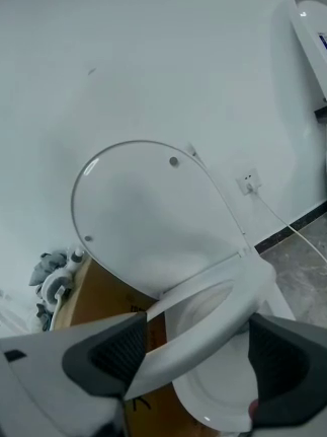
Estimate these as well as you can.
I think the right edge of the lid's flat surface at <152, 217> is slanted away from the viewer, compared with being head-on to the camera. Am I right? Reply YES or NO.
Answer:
NO
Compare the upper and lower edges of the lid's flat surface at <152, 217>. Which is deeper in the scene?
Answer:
Lower
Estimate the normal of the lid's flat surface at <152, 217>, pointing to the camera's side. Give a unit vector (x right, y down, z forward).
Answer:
(-0.07, 0.46, -0.88)
